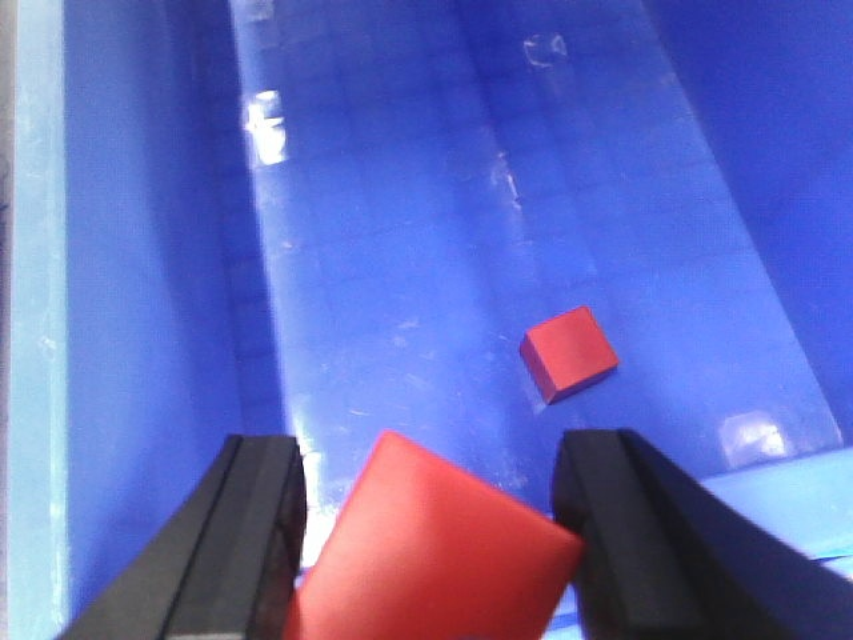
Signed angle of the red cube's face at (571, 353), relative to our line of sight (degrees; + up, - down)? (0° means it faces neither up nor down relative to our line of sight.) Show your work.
Normal (right, down, forward): x=0.01, y=-0.31, z=-0.95
Result: 16

